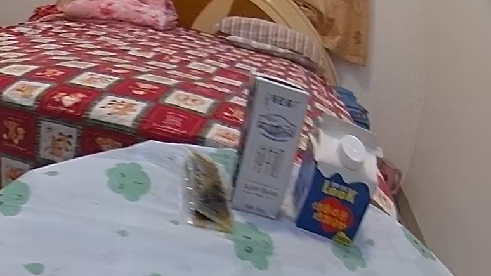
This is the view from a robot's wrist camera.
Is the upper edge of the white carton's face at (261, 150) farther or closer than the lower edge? closer
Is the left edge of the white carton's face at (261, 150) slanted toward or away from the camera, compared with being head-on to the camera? toward
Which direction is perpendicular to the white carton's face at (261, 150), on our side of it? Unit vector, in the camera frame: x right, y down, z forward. (0.14, 0.31, -0.94)
